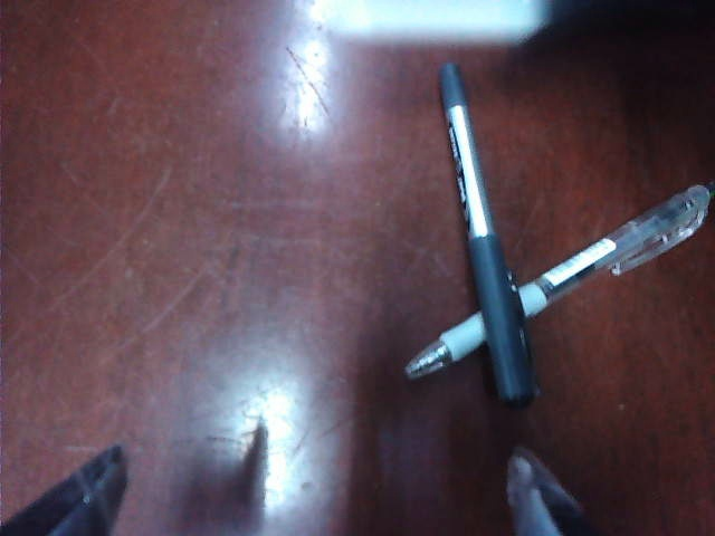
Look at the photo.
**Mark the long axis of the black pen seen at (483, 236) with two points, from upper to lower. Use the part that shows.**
(444, 64) and (521, 406)

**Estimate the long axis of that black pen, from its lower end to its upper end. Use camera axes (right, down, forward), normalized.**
(-0.11, -0.92, 0.37)

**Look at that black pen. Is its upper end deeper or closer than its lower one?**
Deeper

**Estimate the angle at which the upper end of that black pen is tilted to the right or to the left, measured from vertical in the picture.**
To the left by 13 deg

